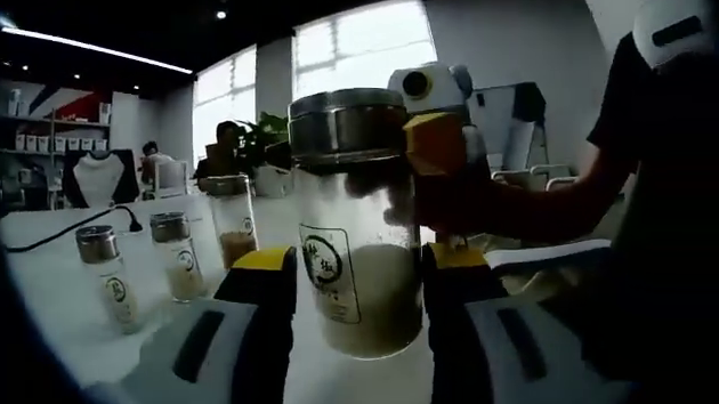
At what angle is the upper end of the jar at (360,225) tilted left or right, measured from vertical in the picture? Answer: left by 4 deg
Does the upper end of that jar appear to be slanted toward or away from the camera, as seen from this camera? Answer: toward
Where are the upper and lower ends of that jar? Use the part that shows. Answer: (350,89) and (370,358)
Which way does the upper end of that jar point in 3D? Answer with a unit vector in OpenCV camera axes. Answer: (-0.07, -0.98, -0.20)
